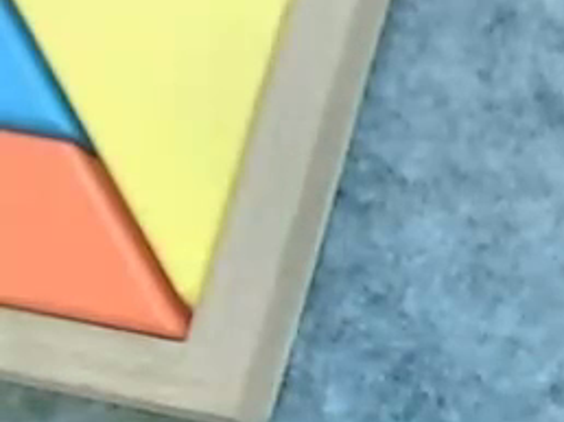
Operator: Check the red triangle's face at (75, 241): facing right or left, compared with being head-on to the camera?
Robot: left
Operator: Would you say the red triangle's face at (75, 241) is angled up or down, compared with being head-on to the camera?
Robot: up
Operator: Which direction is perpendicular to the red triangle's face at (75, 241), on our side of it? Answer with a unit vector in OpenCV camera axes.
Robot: [-0.40, -0.38, -0.83]
